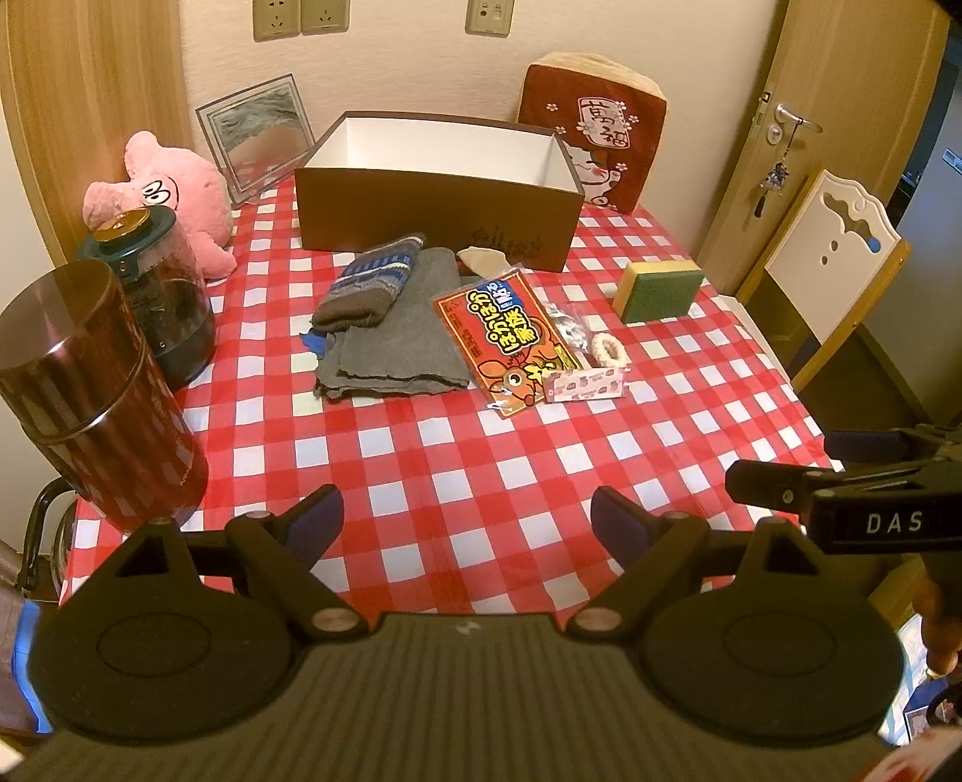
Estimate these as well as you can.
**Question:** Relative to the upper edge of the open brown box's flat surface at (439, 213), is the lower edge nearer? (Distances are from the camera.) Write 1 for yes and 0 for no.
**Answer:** 0

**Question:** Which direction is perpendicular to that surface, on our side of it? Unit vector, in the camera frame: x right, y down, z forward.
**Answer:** x=-0.01, y=0.78, z=-0.62

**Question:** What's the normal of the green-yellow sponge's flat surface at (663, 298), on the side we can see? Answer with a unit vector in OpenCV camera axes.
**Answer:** x=0.32, y=0.72, z=-0.61

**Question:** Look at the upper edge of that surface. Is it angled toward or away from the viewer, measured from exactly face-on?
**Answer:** toward

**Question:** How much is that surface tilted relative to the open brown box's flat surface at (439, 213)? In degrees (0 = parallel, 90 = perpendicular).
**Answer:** 19°

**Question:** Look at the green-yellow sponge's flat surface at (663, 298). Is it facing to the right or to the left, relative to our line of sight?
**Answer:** right

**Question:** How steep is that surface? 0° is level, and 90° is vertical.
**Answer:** 87°

